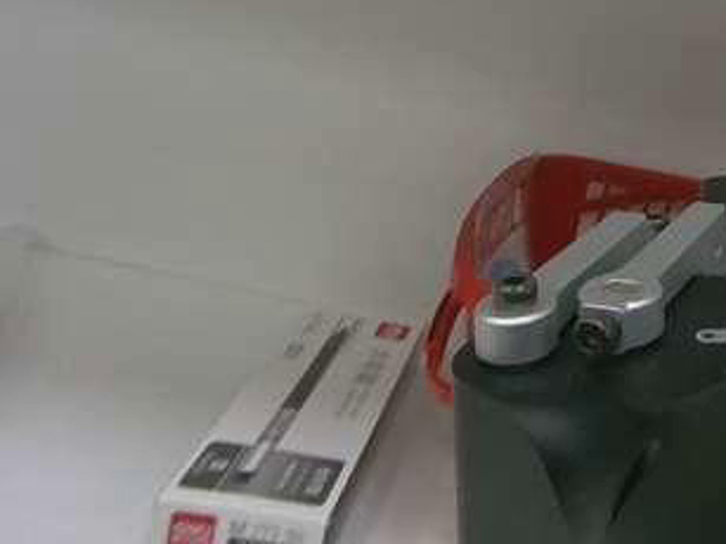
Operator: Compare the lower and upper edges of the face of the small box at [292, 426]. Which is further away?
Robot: Upper
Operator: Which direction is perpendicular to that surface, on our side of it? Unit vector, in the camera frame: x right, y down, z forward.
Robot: (0.12, -0.89, -0.44)
